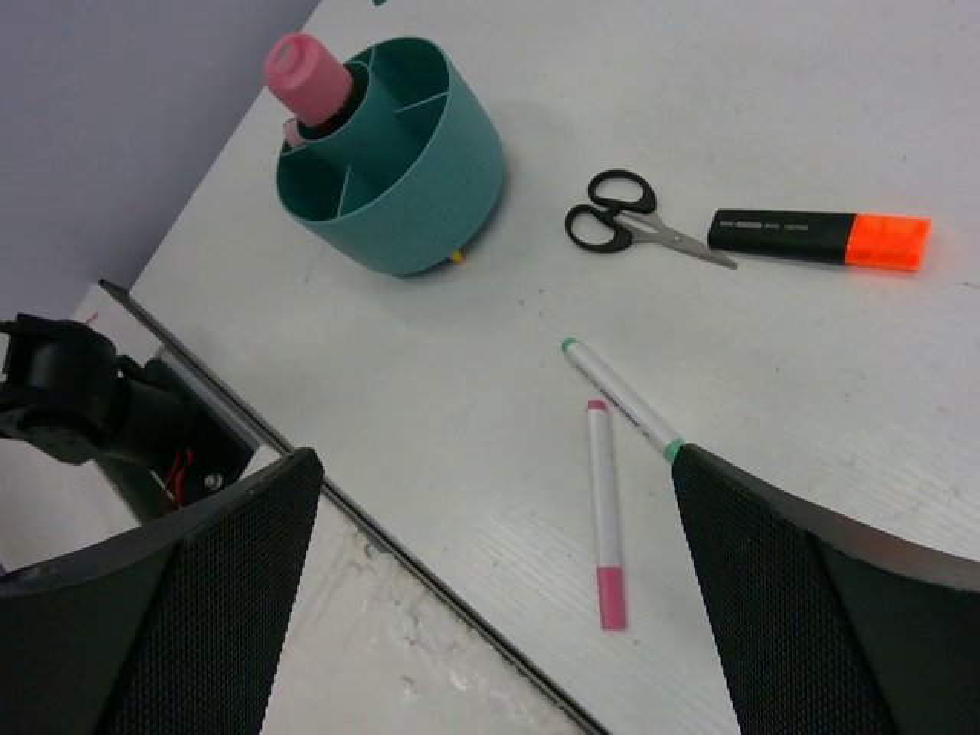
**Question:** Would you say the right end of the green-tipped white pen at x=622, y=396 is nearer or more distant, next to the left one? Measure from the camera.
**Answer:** nearer

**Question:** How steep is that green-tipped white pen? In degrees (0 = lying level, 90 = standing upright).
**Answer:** 1°

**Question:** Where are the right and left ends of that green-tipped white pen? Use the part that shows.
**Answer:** x=681, y=453 and x=565, y=341

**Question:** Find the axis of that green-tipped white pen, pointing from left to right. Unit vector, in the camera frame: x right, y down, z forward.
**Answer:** x=0.54, y=0.61, z=-0.58

